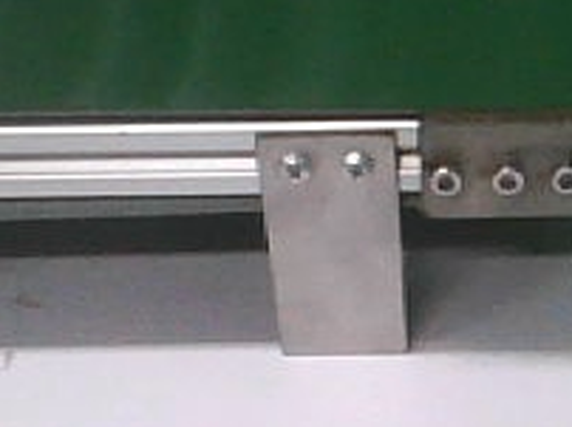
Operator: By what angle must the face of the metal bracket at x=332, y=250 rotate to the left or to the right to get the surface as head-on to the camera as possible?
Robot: Turn it right by 5 degrees
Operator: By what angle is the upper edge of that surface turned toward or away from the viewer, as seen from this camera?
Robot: Toward by 35 degrees
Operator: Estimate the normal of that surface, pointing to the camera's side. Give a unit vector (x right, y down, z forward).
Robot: (-0.10, 0.56, -0.82)
